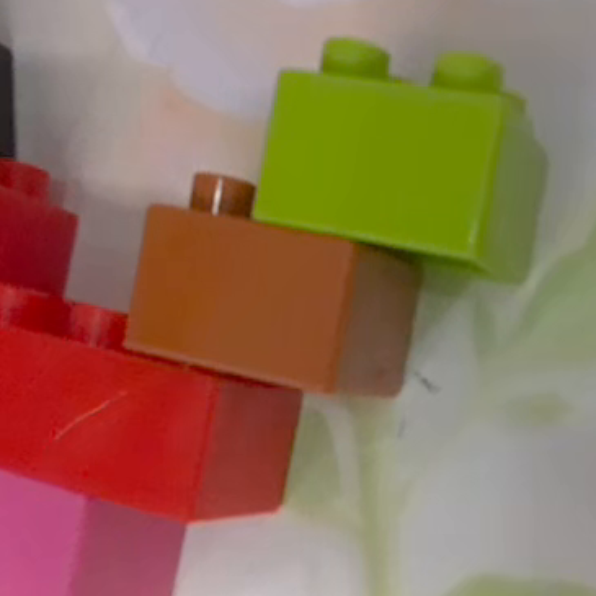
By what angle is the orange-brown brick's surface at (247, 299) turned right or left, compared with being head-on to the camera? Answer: left by 22°
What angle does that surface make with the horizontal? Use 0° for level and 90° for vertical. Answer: 3°
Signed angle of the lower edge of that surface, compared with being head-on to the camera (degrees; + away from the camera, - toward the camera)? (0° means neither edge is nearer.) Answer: -4
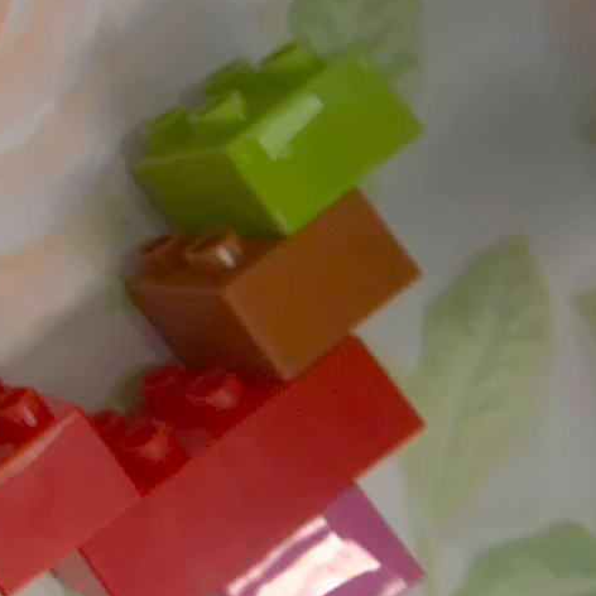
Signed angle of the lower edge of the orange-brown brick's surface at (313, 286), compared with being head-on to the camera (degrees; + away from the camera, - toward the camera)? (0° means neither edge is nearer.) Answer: 0
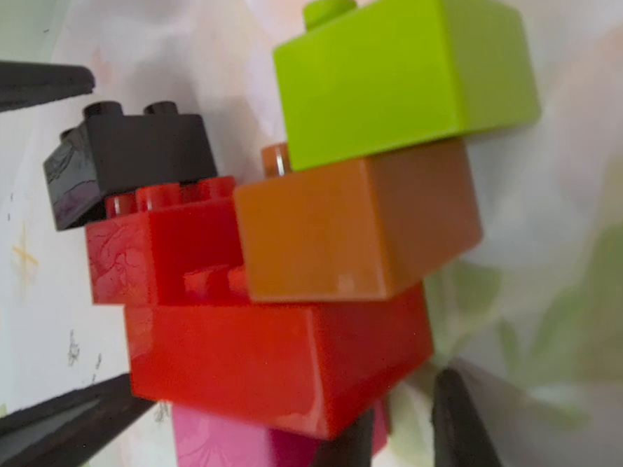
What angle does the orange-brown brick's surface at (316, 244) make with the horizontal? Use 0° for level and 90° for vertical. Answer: 5°
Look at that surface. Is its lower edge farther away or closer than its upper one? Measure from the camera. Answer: farther away
